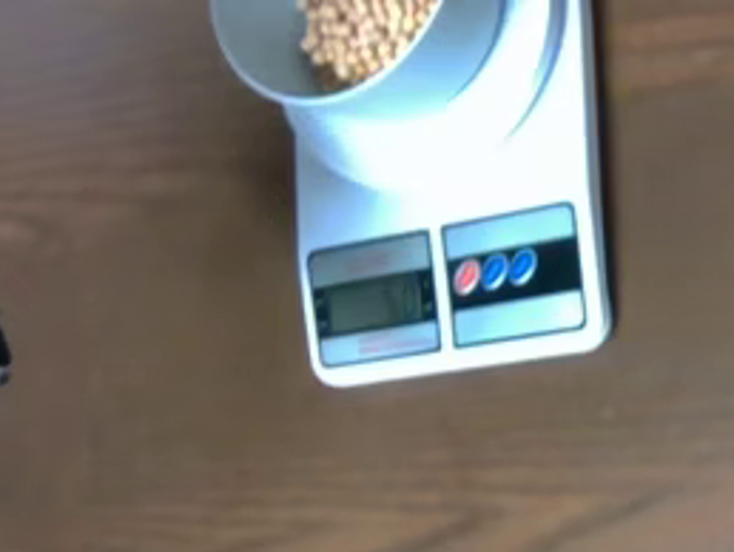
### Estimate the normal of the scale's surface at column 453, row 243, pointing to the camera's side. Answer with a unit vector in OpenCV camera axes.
(-0.64, -0.13, -0.76)

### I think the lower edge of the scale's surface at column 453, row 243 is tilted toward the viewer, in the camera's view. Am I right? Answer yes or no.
yes

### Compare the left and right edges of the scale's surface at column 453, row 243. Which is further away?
left

